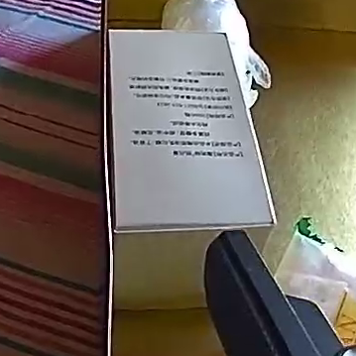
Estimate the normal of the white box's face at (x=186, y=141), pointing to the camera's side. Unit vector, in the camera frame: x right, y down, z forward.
(0.15, -0.63, -0.76)
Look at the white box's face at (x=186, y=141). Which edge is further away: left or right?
right
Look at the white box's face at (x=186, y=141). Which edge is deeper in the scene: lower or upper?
upper
